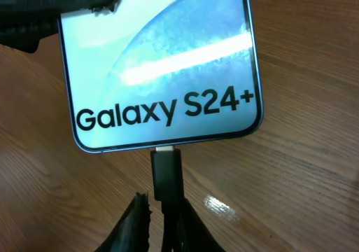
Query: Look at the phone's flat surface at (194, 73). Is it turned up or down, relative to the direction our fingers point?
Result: up
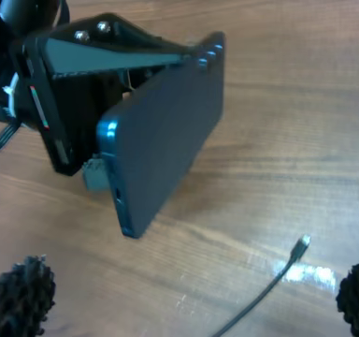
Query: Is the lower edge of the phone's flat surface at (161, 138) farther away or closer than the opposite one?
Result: farther away
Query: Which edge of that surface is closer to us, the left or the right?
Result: the left edge
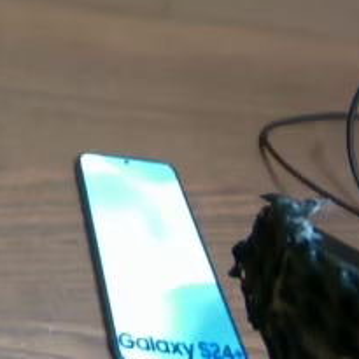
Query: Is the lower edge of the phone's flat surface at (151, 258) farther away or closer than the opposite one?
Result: closer
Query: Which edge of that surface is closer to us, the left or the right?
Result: the left edge
